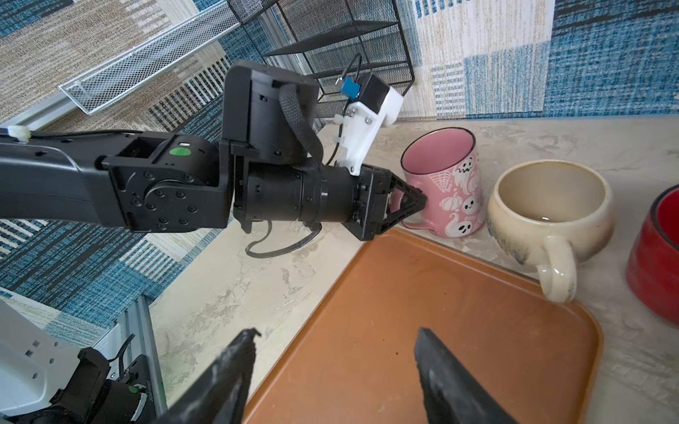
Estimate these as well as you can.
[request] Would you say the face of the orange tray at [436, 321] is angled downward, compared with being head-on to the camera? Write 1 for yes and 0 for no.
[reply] 0
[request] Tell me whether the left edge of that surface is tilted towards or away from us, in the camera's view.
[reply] Away
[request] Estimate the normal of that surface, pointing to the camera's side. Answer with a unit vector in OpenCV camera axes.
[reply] x=-0.43, y=-0.65, z=-0.62
